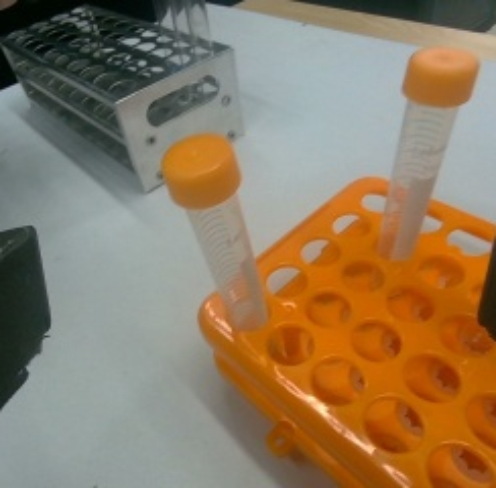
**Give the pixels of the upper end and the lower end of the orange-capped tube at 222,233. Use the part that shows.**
188,136 and 255,328

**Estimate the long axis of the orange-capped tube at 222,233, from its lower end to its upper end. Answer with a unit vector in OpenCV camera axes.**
(-0.18, -0.63, -0.75)

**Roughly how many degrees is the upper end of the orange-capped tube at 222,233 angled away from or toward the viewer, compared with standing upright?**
4 degrees toward.

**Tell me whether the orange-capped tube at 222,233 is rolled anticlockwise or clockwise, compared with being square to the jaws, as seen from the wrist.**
Anticlockwise.

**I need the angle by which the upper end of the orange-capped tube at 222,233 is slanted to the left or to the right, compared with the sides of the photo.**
19 degrees left.

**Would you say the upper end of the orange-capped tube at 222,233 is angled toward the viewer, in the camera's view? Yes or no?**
Yes.

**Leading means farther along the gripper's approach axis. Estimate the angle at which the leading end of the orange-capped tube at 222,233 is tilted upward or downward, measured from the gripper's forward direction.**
58 degrees down.

